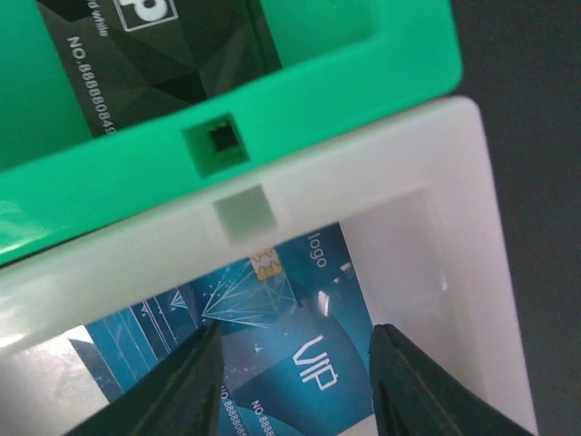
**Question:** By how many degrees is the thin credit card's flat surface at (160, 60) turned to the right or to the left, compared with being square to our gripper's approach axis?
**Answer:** 11 degrees right

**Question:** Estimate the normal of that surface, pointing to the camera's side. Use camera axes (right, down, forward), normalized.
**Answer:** (0.17, 0.24, -0.96)

